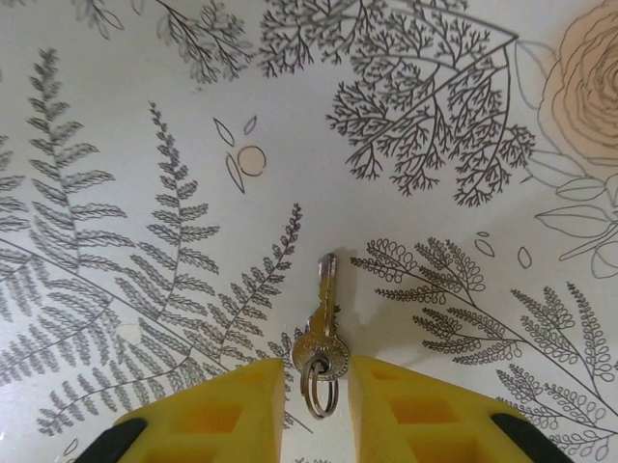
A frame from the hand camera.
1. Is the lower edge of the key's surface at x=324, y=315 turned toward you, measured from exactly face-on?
Nope
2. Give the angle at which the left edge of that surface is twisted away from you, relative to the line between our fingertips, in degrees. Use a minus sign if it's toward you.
5
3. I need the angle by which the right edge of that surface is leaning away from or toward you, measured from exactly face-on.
3° toward me
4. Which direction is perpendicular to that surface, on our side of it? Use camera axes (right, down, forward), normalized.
x=-0.10, y=0.10, z=-0.99
